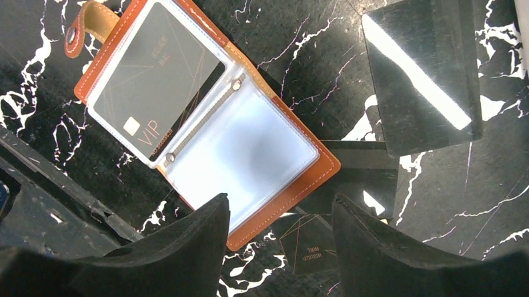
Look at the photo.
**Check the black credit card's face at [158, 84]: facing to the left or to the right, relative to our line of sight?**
Left.

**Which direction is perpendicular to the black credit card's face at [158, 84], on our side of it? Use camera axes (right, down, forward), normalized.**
(-0.24, 0.29, -0.93)

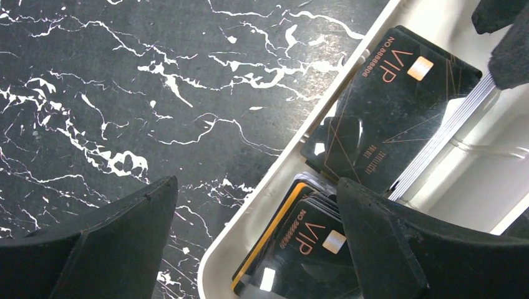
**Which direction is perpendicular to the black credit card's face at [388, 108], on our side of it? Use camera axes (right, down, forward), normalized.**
(-0.20, 0.06, -0.98)

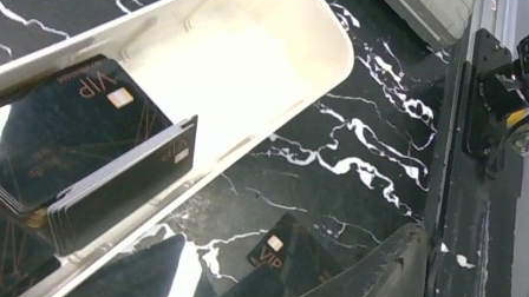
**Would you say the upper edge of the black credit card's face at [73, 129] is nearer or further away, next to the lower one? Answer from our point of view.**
Further away.

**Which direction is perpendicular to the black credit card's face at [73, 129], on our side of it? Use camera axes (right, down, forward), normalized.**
(0.47, -0.30, -0.83)

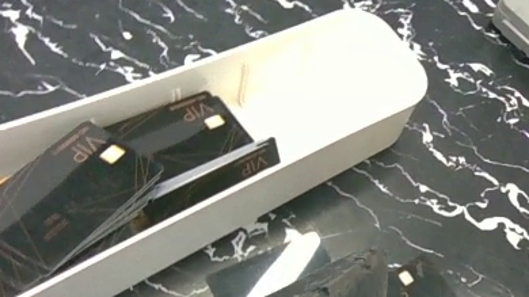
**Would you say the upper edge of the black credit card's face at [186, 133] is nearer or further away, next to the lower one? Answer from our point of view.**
Further away.

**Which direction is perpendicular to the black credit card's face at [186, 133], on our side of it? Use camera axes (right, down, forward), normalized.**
(0.11, -0.51, -0.86)

